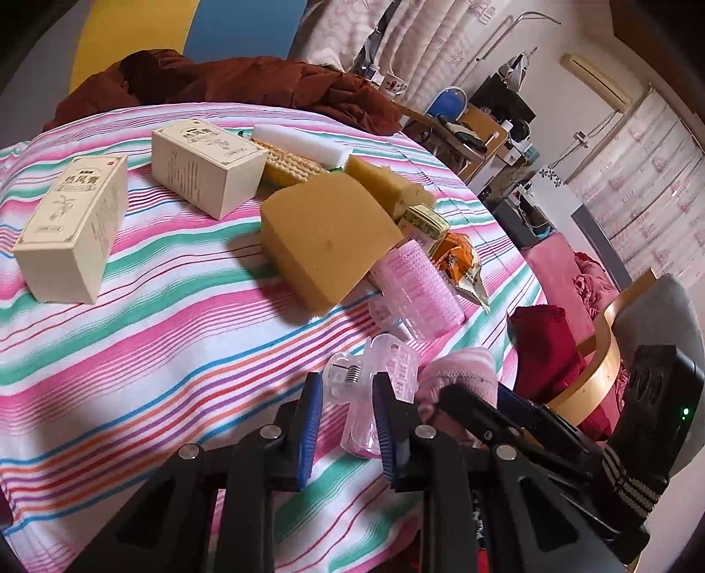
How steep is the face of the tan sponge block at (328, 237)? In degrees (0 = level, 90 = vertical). 22 deg
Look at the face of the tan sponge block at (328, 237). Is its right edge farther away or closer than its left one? farther away
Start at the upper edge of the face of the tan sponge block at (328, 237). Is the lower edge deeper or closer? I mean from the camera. closer
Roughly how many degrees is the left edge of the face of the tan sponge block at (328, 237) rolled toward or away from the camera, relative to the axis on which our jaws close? 14 deg toward
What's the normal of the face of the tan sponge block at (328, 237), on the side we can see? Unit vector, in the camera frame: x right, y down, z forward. x=0.27, y=-0.32, z=-0.91
